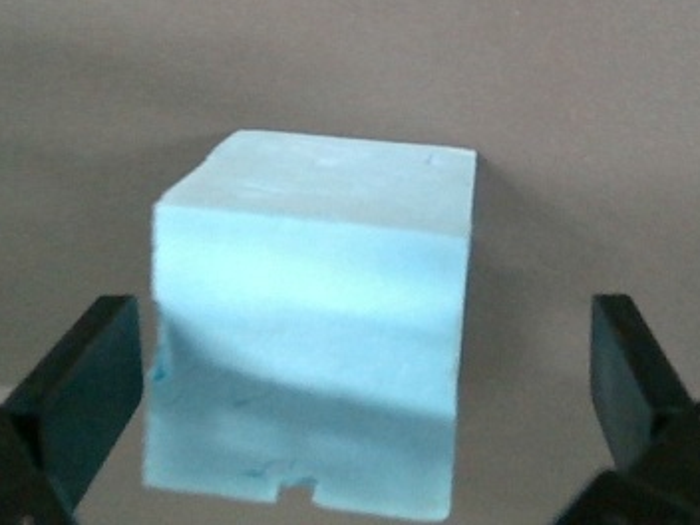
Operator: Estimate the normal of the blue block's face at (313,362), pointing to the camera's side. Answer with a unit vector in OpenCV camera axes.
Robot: (-0.12, 0.38, -0.92)
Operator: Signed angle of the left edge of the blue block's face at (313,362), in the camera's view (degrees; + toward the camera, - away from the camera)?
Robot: -11
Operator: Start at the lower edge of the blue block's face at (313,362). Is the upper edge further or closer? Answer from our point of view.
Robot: closer
